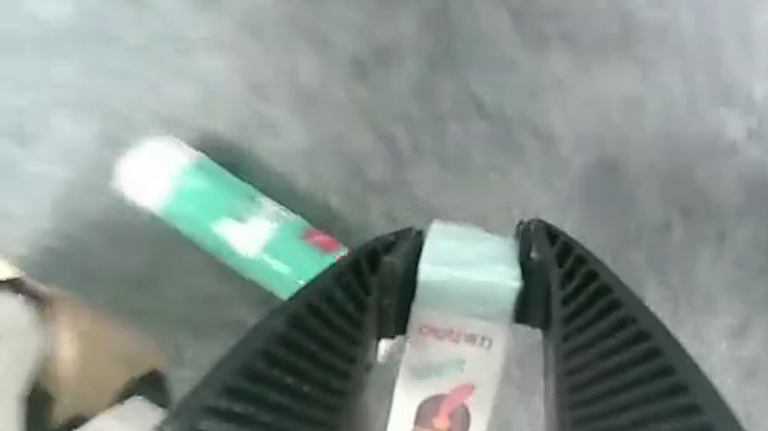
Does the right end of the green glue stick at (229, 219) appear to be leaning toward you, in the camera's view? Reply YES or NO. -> YES
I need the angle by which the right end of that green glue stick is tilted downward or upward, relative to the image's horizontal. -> Down by 33 deg.
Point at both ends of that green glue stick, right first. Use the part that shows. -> (326, 282) and (125, 152)
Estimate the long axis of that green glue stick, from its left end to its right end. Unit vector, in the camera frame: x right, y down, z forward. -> [0.82, 0.52, -0.26]
